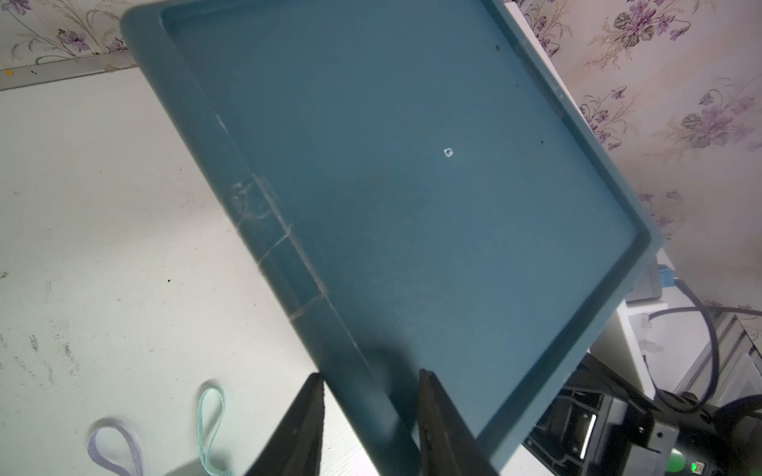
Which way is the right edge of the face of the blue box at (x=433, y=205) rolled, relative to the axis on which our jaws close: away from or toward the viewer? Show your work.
Normal (right, down, forward): [0.32, -0.24, -0.92]
Line between the fingertips: [1.00, 0.00, 0.02]
Result: away
